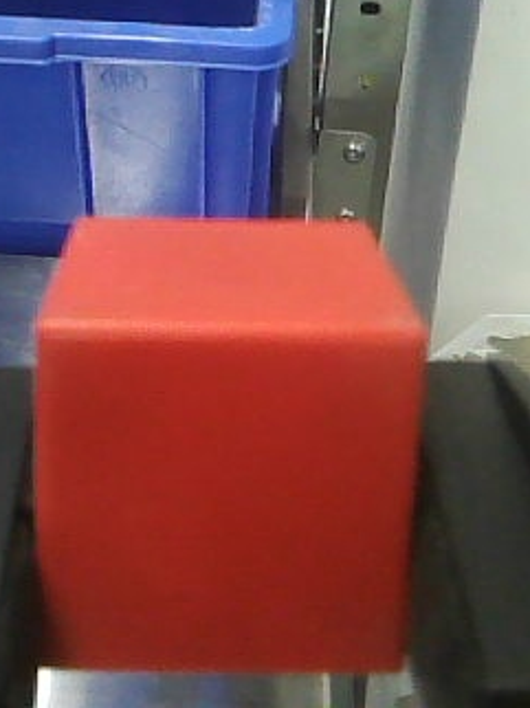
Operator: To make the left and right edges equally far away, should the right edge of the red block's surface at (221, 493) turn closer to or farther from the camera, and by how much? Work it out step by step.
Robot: Normal (right, down, forward): (0.12, 0.55, -0.83)
Result: Turn it 7° closer to the camera.
